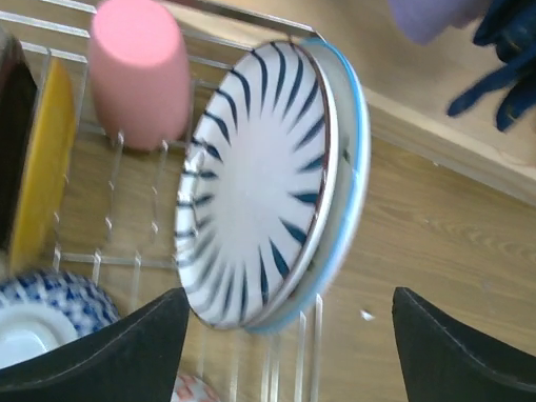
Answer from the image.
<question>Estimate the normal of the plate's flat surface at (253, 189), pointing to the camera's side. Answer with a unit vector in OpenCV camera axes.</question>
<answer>[-0.80, -0.26, -0.54]</answer>
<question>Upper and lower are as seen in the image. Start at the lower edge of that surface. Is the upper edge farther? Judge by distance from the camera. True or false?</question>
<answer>true</answer>
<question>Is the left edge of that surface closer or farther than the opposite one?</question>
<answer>farther</answer>
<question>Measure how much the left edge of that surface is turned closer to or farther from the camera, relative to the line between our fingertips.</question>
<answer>48° farther</answer>
